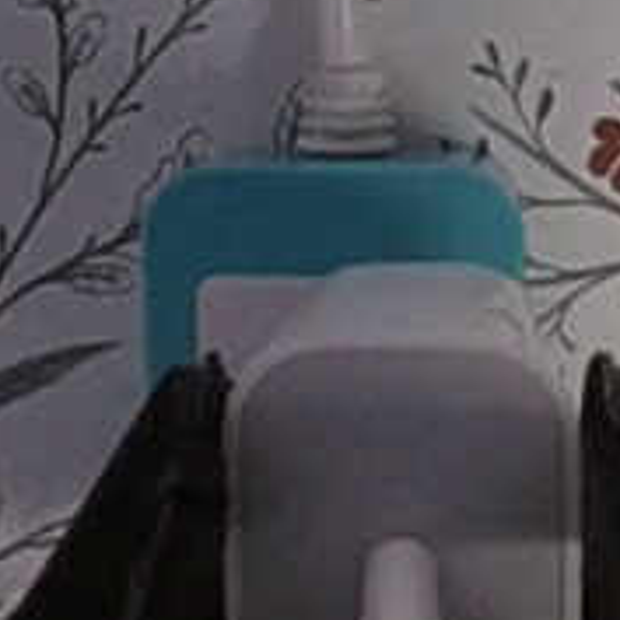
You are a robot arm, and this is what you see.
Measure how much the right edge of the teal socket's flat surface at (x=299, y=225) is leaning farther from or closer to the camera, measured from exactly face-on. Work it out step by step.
Normal (right, down, forward): x=-0.14, y=0.17, z=-0.98
Result: closer to the camera by 9°
